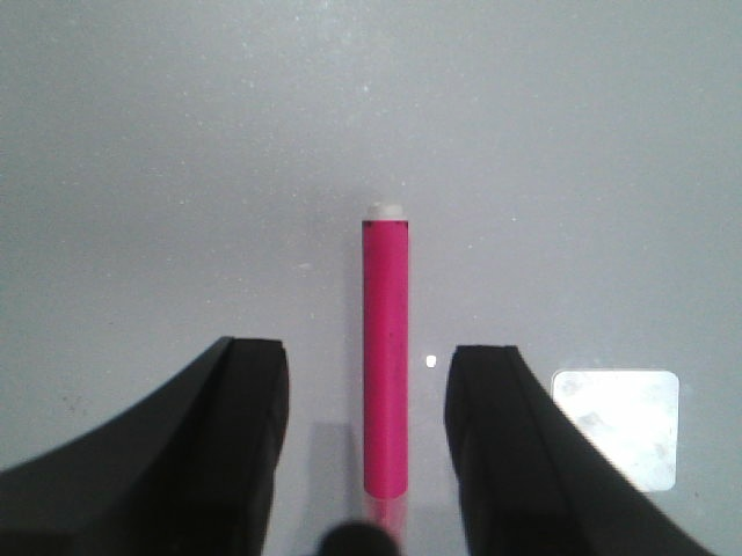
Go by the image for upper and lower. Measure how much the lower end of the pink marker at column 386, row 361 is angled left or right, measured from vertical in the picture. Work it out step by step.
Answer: Ends: lower column 388, row 539; upper column 384, row 204
Result: right by 1°
